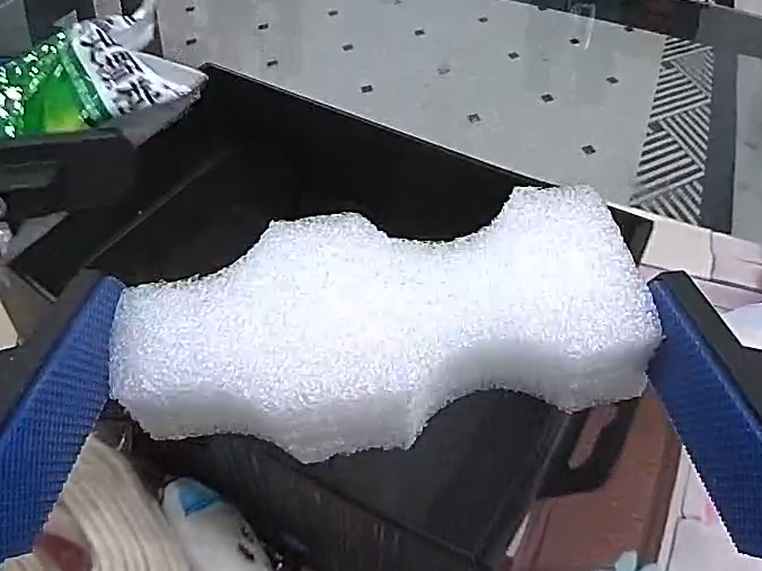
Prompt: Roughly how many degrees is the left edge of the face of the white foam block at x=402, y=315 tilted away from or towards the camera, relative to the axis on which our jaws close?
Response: 3 degrees away from the camera

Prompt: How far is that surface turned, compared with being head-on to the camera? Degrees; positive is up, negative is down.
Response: 31

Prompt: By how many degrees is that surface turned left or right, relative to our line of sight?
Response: 1 degree left

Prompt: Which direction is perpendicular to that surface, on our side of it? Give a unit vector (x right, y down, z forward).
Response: [-0.05, -0.56, -0.83]

